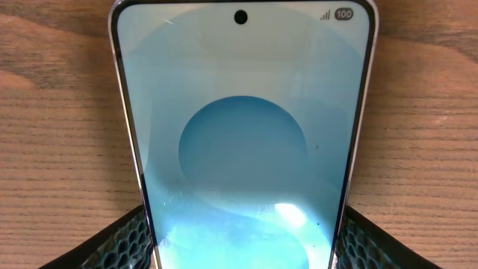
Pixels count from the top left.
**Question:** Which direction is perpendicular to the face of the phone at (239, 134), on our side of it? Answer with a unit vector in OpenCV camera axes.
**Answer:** x=-0.03, y=0.38, z=-0.93

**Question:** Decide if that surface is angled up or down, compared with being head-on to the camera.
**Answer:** down

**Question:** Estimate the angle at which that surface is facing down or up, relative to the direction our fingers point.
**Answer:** 4 degrees up

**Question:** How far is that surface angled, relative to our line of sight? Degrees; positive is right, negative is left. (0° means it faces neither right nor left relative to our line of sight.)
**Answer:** -2

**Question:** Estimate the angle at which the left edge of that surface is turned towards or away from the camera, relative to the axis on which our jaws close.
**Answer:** 1 degree away

